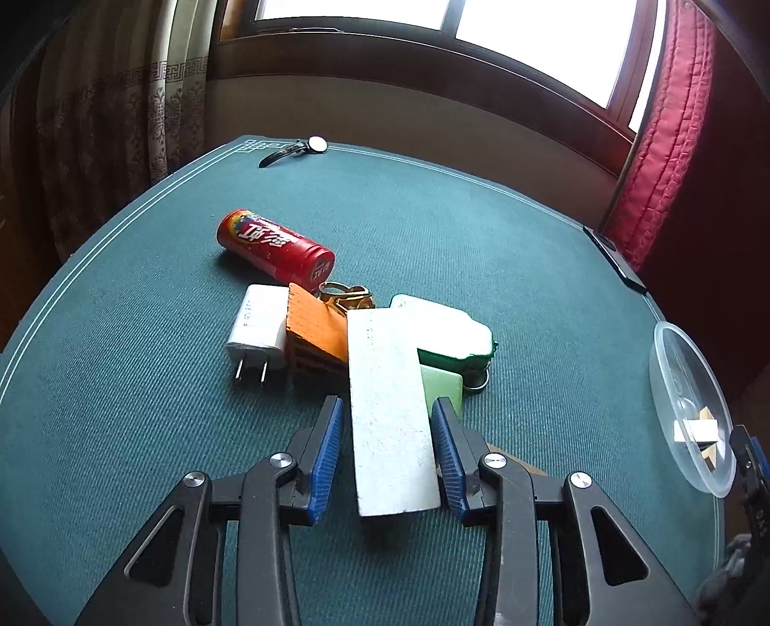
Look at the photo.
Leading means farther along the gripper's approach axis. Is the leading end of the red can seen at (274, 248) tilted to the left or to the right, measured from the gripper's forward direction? to the left
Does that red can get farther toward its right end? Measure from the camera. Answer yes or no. no
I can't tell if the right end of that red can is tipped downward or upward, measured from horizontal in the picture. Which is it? downward
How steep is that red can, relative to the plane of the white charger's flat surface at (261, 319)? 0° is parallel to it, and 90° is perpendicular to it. 1°
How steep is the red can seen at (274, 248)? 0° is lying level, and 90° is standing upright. 0°
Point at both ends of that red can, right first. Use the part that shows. (329, 276) and (220, 221)
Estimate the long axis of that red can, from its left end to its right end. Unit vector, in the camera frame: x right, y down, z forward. [0.87, 0.46, -0.20]
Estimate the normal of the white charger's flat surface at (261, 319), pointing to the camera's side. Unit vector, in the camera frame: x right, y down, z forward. [0.17, -0.69, -0.71]
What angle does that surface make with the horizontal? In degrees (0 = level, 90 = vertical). 2°
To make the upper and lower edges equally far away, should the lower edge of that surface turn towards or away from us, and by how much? turn it 43° away from us
